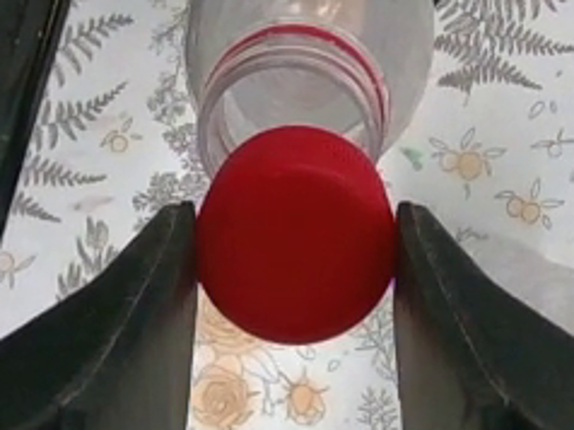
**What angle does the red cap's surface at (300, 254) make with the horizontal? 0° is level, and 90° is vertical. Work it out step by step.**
Normal (right, down, forward): [0.00, 0.39, -0.92]
Up: [0.07, 0.12, -0.99]
Result: 17°

